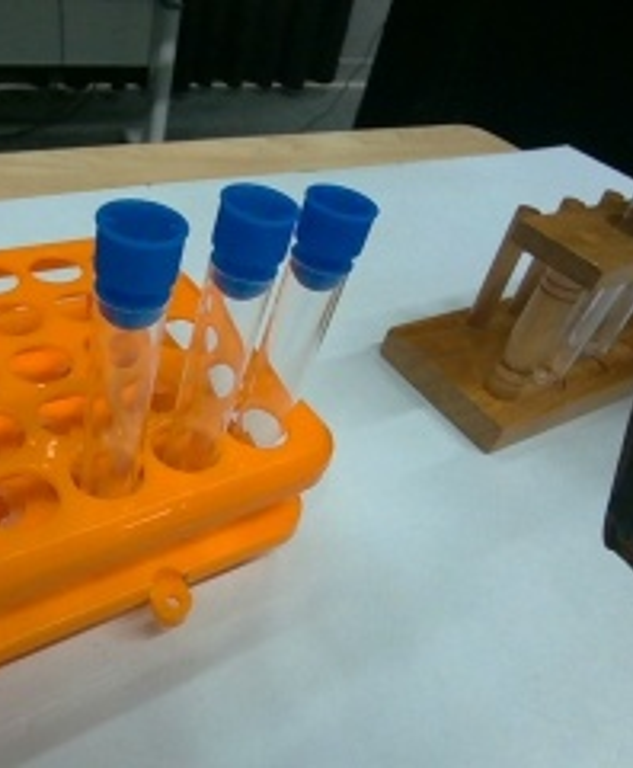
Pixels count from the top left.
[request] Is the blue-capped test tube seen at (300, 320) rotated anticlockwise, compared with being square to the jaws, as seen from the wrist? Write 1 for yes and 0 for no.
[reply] 0
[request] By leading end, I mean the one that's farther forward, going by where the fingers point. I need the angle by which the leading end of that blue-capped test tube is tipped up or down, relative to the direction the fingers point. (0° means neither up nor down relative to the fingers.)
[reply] 64° down.
